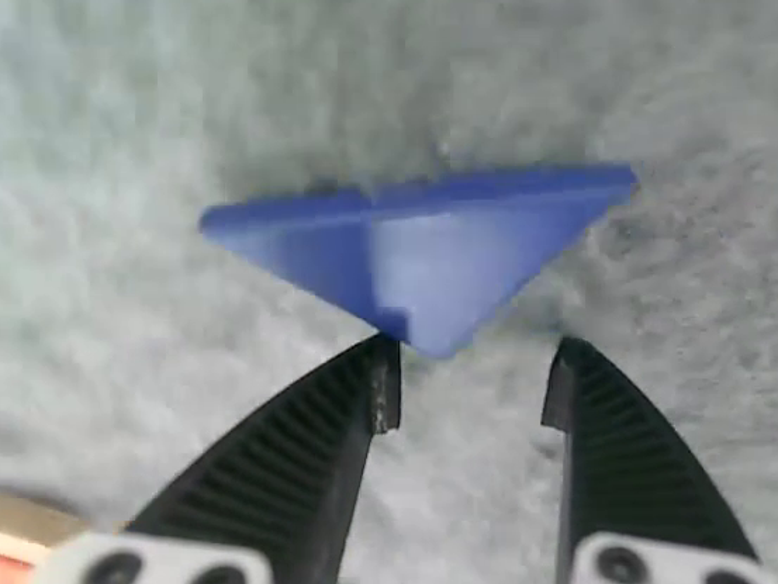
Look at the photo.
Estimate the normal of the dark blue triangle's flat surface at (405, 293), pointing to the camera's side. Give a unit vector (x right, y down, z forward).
(-0.05, 0.64, -0.77)
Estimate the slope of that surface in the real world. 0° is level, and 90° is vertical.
1°
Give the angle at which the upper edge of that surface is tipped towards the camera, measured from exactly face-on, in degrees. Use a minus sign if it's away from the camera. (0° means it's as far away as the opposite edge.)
40
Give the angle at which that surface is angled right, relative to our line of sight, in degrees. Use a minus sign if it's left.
-2
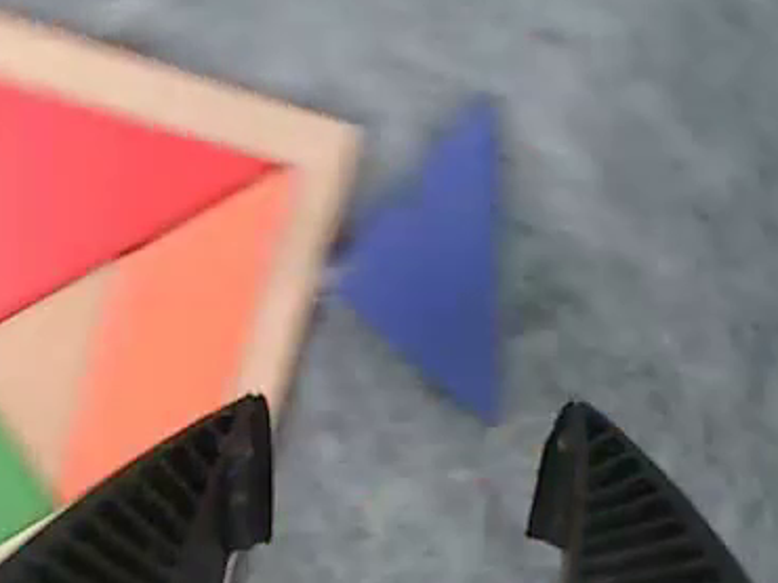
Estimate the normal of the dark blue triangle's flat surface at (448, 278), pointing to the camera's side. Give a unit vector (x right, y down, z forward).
(0.29, 0.16, -0.94)
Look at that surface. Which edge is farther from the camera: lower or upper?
the lower edge
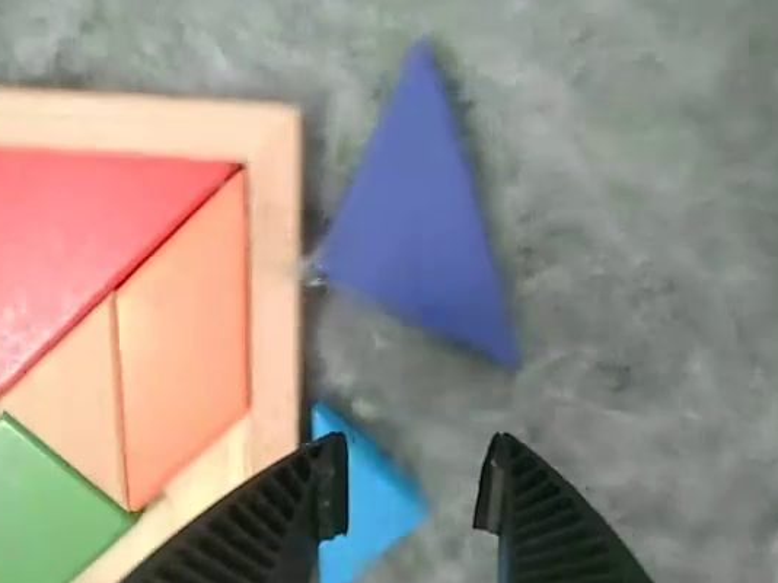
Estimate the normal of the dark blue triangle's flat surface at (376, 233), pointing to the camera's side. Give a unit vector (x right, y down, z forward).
(0.06, 0.19, -0.98)
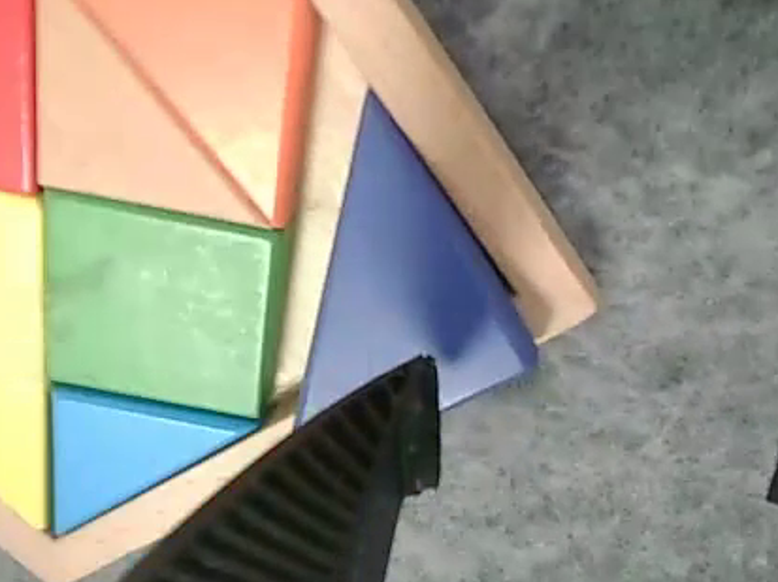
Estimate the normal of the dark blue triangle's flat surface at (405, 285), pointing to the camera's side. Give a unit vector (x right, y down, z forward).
(-0.25, 0.37, -0.89)
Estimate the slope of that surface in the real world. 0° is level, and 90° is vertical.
10°
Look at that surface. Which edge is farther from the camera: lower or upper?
the lower edge
